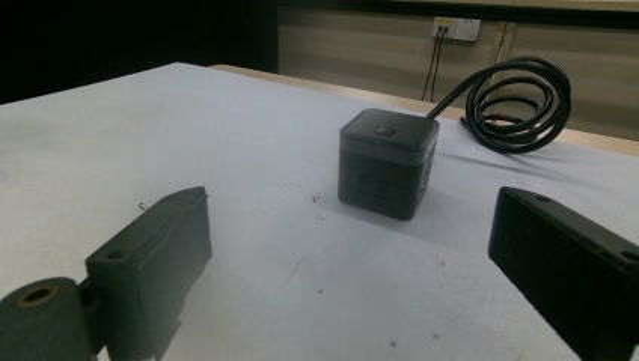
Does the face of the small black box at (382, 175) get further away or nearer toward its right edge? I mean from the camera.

nearer

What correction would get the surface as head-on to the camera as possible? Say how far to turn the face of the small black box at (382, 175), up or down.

turn it up by 29 deg

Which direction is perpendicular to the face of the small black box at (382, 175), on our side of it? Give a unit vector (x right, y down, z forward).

[-0.46, 0.48, -0.75]

